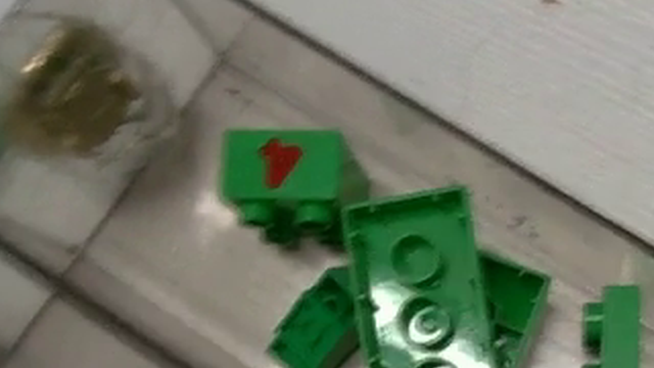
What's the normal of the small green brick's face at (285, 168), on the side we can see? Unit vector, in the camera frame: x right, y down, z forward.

x=-0.28, y=-0.35, z=-0.89

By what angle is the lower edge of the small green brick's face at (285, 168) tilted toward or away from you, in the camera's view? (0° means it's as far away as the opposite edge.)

23 deg toward me

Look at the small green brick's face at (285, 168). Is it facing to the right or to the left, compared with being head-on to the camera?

to the left

